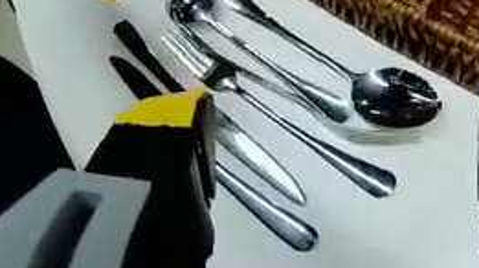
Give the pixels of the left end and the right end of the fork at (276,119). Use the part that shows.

(166,35) and (395,188)

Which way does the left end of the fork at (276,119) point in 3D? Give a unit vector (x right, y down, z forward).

[-0.71, -0.56, 0.42]

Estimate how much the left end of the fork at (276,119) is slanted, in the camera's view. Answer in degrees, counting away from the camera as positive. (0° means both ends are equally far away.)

25

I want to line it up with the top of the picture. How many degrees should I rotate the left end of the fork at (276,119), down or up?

Turn it 34° down

